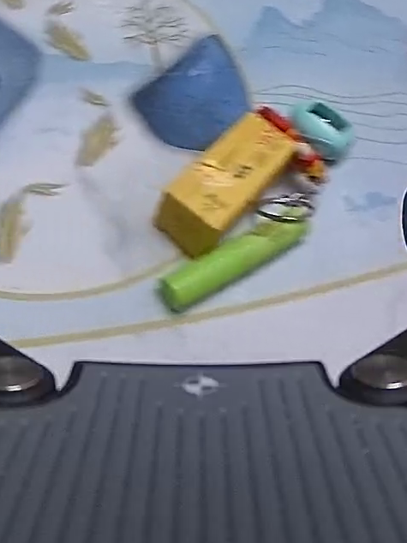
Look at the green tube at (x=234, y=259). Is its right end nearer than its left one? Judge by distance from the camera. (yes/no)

no

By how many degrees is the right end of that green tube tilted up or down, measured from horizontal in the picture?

up by 29 degrees

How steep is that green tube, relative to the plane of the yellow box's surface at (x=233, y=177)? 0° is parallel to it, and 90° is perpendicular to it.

1 degree

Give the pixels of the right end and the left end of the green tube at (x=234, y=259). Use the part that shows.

(x=305, y=218) and (x=162, y=299)

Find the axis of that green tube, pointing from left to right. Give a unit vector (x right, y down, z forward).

(0.79, -0.44, 0.42)

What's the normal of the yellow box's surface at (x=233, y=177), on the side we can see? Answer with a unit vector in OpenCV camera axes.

(0.25, -0.41, -0.88)

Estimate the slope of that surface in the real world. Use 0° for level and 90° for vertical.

1 degree

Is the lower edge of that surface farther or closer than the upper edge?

closer

